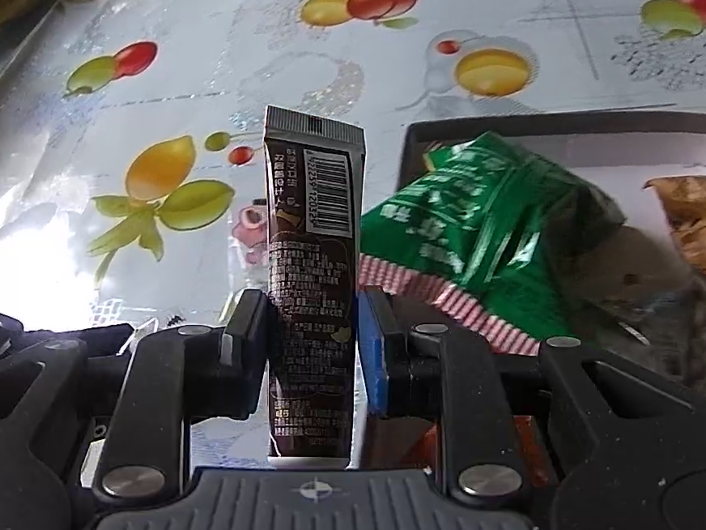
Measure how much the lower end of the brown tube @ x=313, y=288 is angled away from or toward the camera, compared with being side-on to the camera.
away from the camera by 7°
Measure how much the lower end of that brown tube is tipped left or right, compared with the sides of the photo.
0°
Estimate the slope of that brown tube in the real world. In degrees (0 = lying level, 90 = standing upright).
37°
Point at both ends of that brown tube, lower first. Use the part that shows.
x=313, y=468 and x=313, y=107
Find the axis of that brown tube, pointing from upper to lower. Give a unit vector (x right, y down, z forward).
[0.00, 1.00, 0.07]
